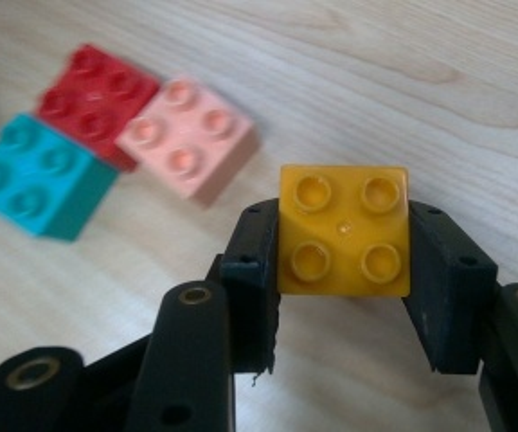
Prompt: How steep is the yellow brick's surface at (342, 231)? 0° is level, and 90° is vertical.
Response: 9°

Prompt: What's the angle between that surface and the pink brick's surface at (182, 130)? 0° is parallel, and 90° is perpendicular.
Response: 7°

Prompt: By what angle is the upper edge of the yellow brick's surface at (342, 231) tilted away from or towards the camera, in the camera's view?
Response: 0°

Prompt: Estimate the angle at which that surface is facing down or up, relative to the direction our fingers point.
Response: up by 20°

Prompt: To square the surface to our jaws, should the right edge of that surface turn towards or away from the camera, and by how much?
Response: turn it away from the camera by 2°

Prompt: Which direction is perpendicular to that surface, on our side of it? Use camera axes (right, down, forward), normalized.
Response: (-0.13, -0.04, -0.99)

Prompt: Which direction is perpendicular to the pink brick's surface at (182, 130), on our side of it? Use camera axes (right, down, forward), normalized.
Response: (-0.13, -0.16, -0.98)

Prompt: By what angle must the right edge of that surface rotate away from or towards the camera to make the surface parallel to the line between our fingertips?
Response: turn it away from the camera by 2°

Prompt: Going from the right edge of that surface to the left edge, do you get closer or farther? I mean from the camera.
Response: farther

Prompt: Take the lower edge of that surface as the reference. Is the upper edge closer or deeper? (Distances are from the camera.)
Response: deeper

